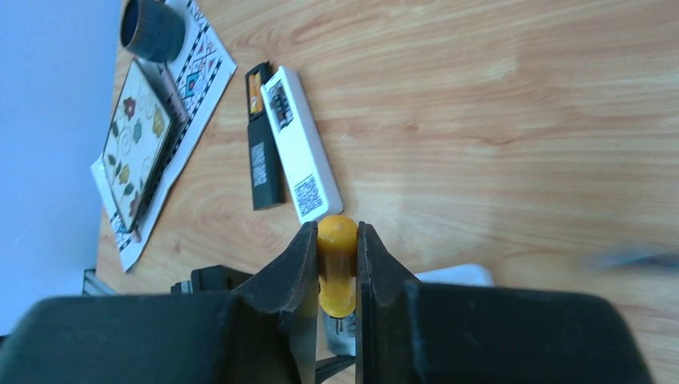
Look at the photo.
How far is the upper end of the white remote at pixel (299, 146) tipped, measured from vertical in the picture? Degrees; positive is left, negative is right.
19
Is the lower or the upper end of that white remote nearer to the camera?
lower
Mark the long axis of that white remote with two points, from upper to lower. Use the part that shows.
(272, 68) and (325, 218)
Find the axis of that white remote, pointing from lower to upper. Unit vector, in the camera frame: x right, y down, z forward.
x=-0.33, y=-0.87, z=0.37
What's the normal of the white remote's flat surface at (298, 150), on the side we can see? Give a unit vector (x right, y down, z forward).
x=-0.65, y=-0.08, z=-0.76
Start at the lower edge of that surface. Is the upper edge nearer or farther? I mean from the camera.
farther
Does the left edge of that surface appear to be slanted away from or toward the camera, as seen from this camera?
away
